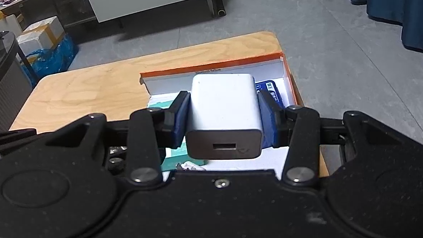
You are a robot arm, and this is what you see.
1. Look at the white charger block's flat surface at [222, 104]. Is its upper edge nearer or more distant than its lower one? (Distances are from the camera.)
More distant
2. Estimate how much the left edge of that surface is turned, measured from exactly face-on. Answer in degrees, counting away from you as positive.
3
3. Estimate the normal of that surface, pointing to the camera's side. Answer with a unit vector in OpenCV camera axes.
x=-0.06, y=-0.70, z=-0.71
